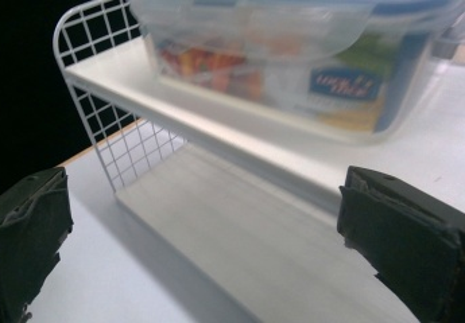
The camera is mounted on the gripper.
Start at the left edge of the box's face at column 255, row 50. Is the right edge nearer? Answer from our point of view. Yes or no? Yes
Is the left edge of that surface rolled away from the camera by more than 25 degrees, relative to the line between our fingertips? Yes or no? Yes
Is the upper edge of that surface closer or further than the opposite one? Closer
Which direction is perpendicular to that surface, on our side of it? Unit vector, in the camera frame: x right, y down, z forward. x=-0.62, y=0.61, z=-0.49
